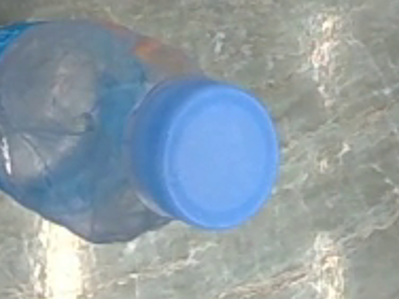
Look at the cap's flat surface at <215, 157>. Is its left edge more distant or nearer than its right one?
Nearer
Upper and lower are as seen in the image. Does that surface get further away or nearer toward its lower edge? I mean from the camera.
Further away
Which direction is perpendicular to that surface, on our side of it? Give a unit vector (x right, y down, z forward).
[0.40, 0.17, -0.90]
